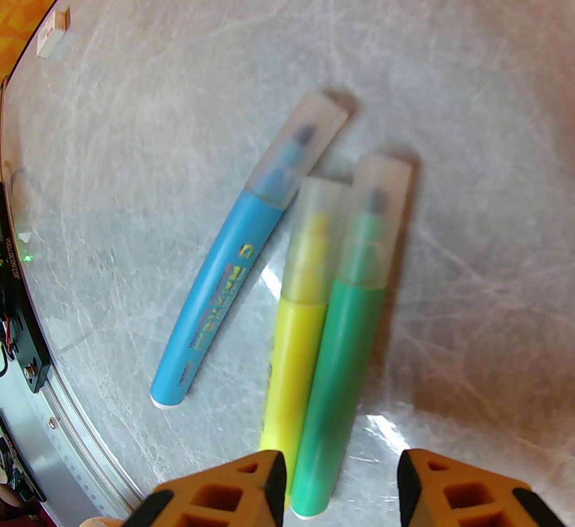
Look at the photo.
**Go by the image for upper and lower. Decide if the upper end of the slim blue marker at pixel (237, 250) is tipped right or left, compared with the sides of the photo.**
Right.

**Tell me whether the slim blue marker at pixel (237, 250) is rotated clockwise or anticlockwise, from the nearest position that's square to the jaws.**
Clockwise.

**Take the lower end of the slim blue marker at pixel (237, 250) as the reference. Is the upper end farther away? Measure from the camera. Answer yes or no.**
No.

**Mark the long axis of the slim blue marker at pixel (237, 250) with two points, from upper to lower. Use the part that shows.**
(331, 100) and (161, 408)

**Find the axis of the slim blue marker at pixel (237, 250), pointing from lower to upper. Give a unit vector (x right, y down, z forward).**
x=0.50, y=-0.83, z=-0.24

